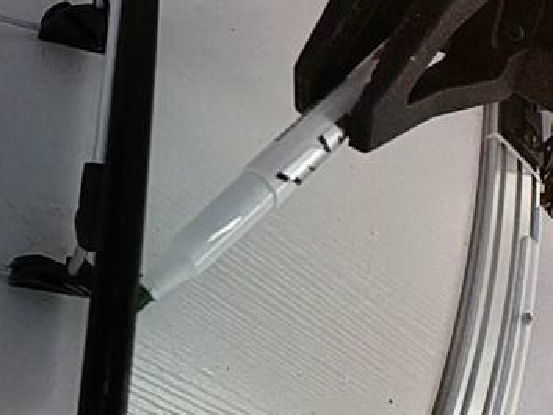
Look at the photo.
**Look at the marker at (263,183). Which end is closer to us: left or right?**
Left.

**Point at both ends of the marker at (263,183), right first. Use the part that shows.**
(388,57) and (134,304)

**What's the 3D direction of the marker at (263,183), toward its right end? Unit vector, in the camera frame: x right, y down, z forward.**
(0.64, -0.63, 0.44)

